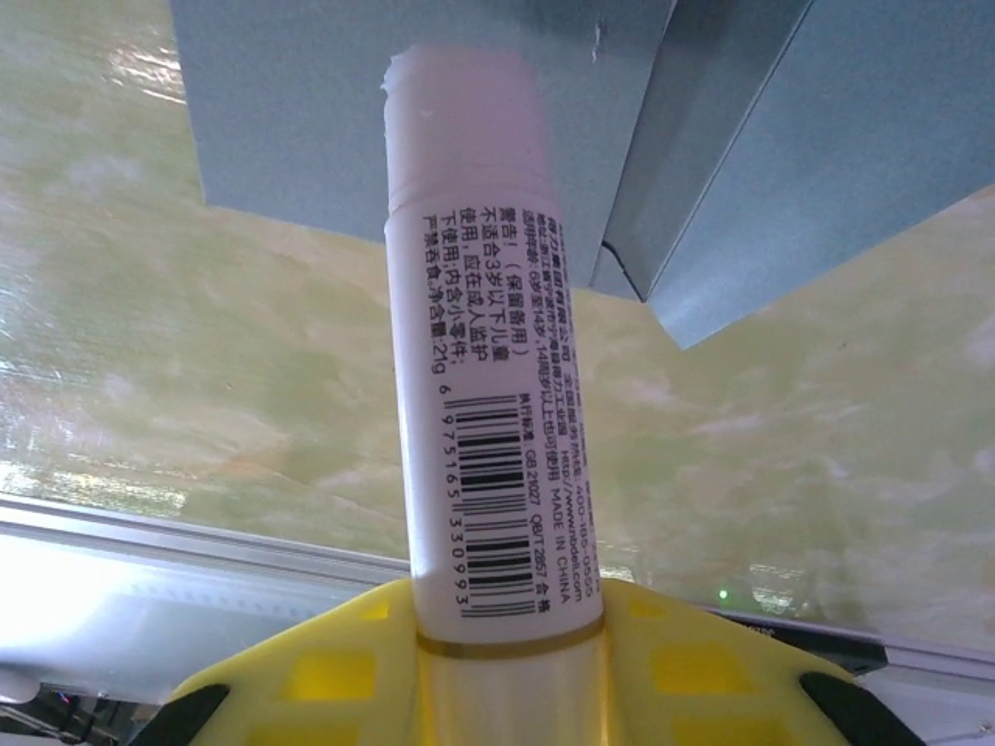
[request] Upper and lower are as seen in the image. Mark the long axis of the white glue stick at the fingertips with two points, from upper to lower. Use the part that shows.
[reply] (457, 43) and (519, 652)
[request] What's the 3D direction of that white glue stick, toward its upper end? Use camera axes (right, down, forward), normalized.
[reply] [-0.10, -0.99, 0.08]
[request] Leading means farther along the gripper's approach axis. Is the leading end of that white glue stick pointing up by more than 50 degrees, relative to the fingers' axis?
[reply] yes
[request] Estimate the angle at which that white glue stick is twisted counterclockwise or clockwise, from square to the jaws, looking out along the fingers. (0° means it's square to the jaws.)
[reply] 5 degrees counterclockwise
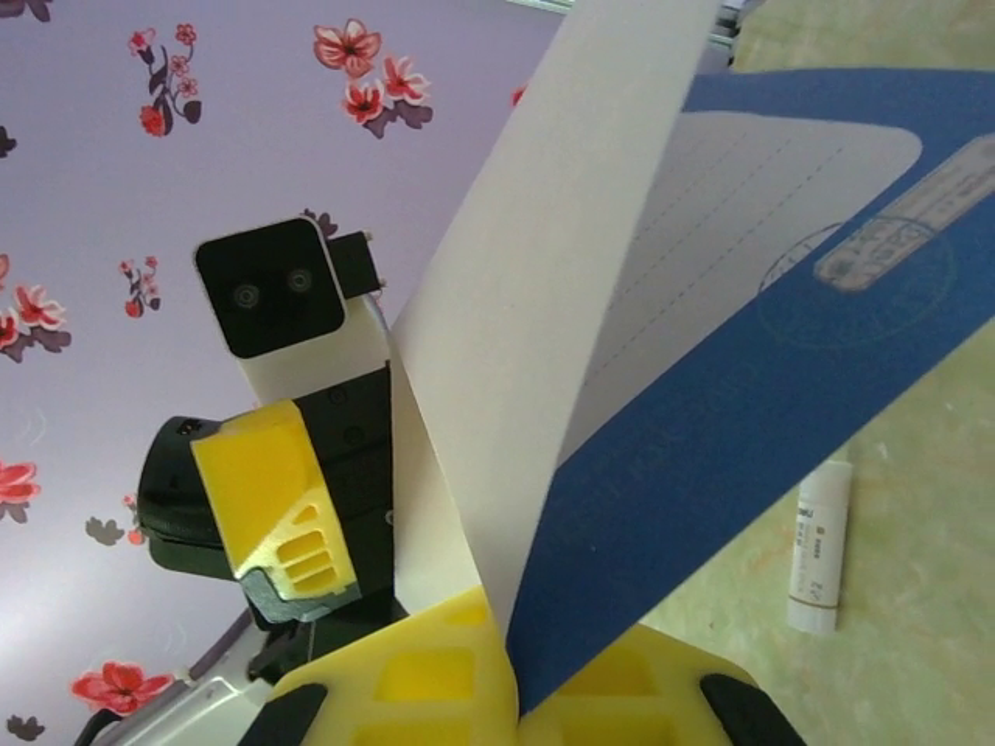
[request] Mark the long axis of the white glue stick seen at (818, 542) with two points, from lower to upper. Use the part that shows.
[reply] (811, 633) and (825, 455)
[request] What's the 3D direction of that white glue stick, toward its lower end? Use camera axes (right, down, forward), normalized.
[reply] [-0.13, 0.99, -0.10]
